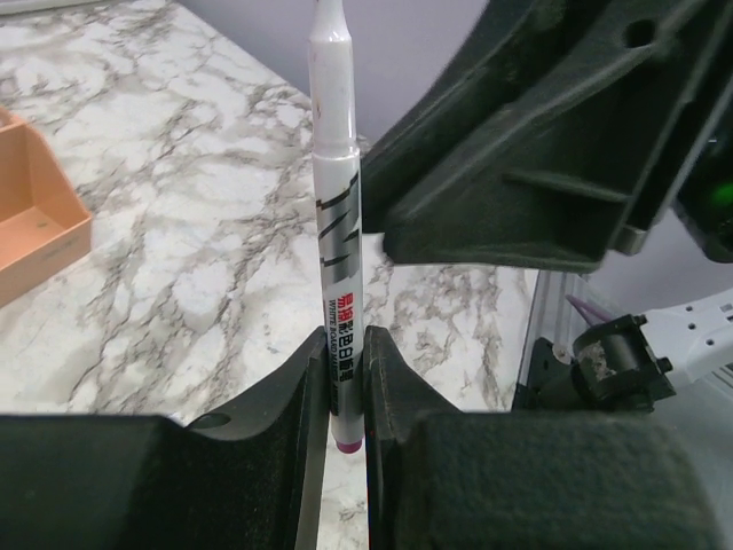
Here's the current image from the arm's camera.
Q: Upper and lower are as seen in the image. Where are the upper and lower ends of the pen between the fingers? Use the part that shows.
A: (329, 0) and (349, 453)
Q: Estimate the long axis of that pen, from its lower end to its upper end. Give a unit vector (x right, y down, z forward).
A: (-0.01, -0.84, -0.54)
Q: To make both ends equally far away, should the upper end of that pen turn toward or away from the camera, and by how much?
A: Turn it away from the camera by 35°
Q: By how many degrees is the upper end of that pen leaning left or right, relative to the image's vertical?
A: Left by 3°
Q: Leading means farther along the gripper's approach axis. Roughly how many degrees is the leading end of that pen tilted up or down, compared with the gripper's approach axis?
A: Up by 73°
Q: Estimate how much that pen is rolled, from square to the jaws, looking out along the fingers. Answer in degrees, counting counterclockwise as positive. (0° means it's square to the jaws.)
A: 0
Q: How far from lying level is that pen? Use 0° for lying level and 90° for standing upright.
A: 59°
